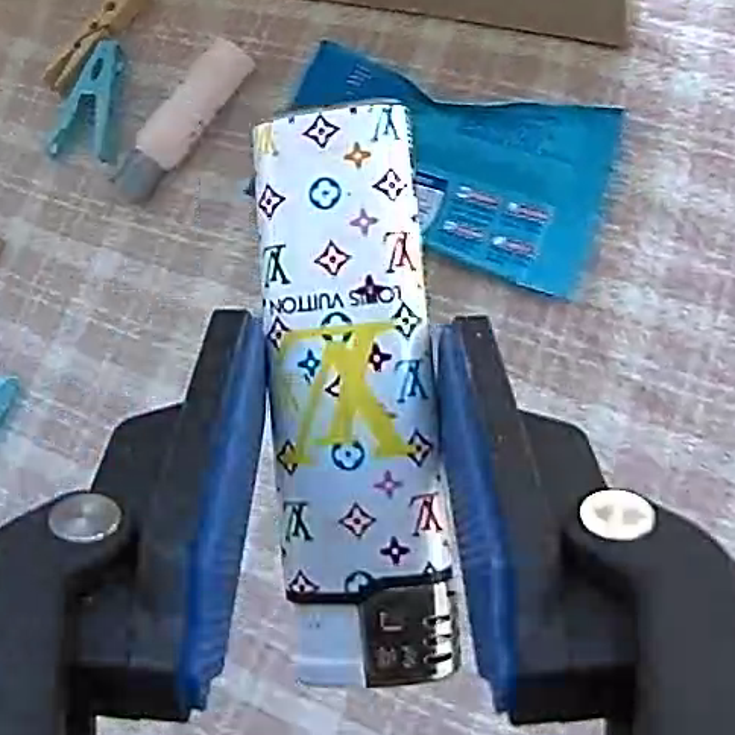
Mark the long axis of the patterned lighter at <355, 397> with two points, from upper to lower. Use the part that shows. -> <327, 106> and <384, 685>
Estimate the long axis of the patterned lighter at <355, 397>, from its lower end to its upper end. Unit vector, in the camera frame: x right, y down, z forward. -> (-0.10, -0.99, 0.01)
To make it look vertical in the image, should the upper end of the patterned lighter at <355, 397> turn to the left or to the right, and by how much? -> turn it 6° to the right
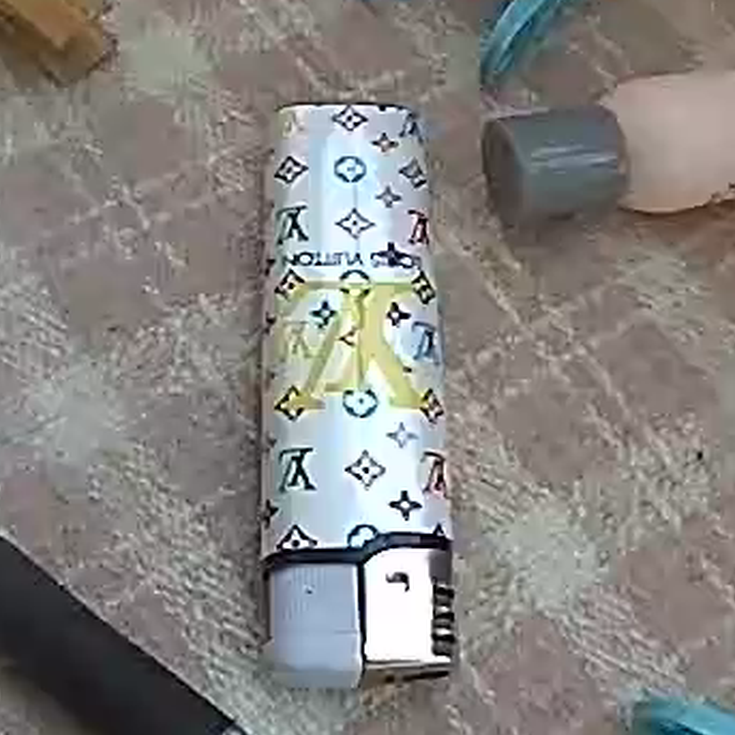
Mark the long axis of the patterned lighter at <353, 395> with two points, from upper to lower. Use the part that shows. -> <345, 104> and <358, 686>
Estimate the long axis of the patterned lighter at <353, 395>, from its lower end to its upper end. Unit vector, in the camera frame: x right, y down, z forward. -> (-0.02, -0.89, 0.45)
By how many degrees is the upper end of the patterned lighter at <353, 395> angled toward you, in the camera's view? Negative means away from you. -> -27
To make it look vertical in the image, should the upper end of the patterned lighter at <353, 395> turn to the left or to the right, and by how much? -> turn it 1° to the right
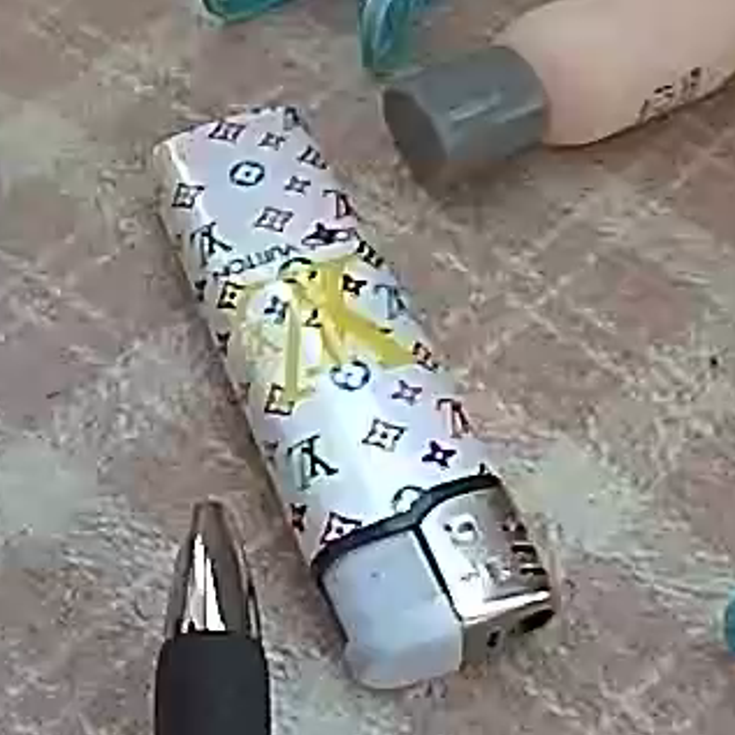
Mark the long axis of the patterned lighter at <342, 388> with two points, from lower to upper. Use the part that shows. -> <472, 662> and <203, 120>
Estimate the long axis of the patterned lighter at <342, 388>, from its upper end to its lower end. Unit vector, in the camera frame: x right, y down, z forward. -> (0.37, 0.73, -0.57)
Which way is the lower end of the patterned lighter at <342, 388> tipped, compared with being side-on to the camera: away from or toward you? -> toward me
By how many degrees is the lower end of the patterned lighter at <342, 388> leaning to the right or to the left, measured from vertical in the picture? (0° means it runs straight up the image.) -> 26° to the right
